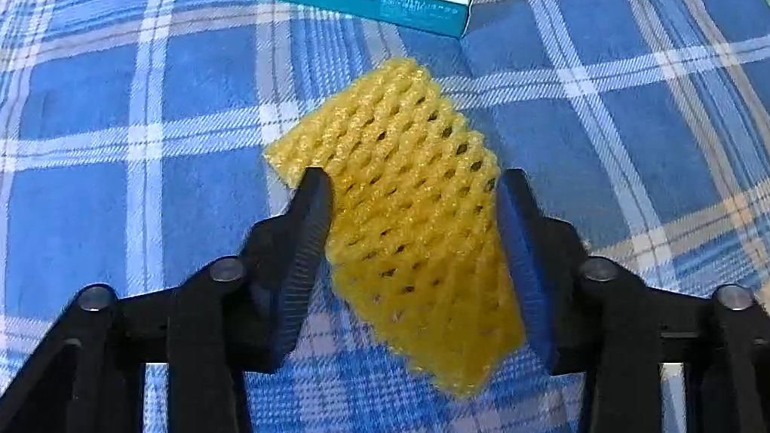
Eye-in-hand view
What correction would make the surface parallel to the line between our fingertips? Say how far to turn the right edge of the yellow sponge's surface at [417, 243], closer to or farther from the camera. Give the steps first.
Normal (right, down, forward): (-0.09, -0.21, -0.97)
Line between the fingertips: (1.00, 0.01, -0.06)
Result: Turn it farther from the camera by 2°

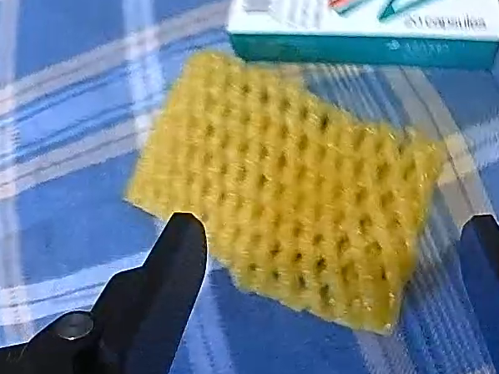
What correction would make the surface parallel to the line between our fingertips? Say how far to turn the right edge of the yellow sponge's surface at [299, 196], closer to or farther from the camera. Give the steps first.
Normal (right, down, forward): (-0.21, -0.19, -0.96)
Line between the fingertips: (0.99, 0.02, -0.16)
Result: Turn it farther from the camera by 4°

